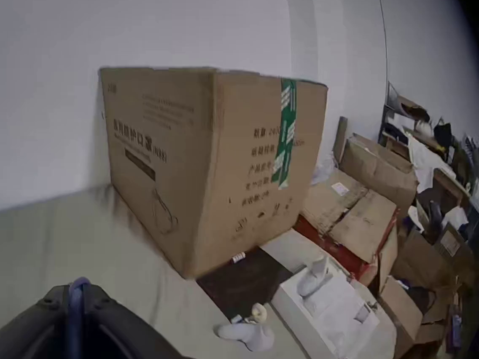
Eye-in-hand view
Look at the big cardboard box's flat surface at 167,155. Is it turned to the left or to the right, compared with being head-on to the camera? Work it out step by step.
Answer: Normal (right, down, forward): [-0.67, 0.20, -0.72]
Result: Left.
